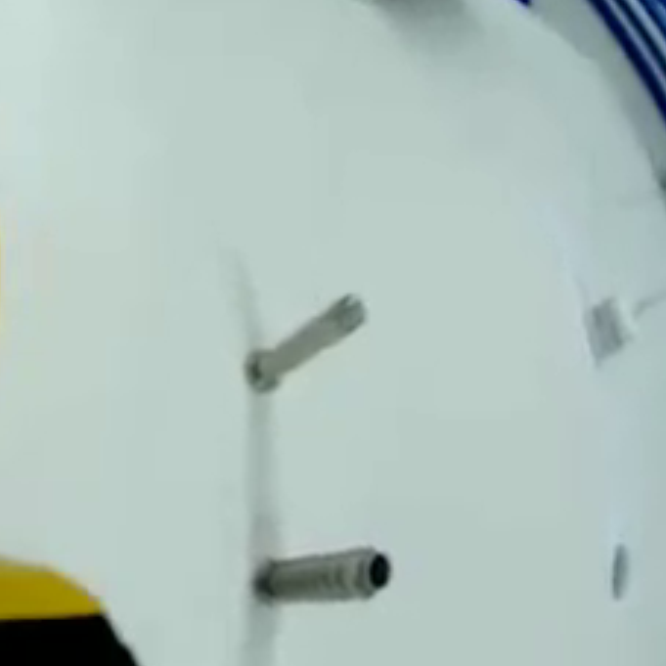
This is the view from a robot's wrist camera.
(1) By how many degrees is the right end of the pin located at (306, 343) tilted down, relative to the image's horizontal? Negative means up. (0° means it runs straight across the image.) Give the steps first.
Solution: Ends: right (362, 304); left (249, 379)
Result: -34
